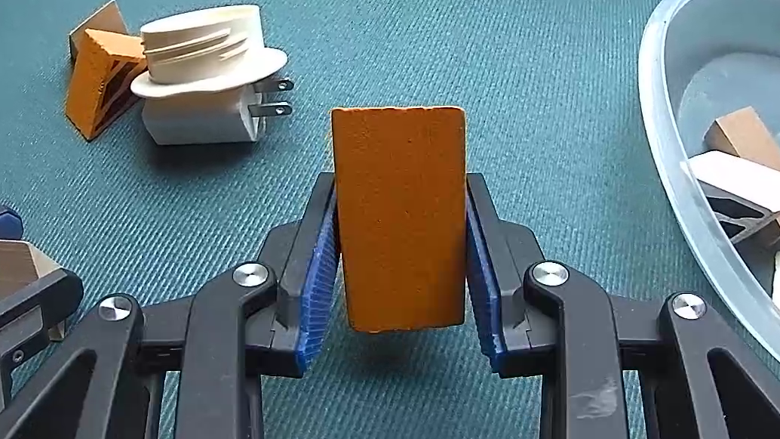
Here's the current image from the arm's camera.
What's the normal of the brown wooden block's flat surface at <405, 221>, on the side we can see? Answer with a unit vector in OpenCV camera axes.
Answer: (0.01, 0.32, -0.95)
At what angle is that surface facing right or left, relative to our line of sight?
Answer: Right by 3 degrees.
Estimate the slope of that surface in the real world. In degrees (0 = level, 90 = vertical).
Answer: 44 degrees.
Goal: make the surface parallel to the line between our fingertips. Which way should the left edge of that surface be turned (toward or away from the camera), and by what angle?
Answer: Turn it away from the camera by 3 degrees.
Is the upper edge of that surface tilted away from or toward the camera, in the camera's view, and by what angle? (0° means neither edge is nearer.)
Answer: Toward by 19 degrees.
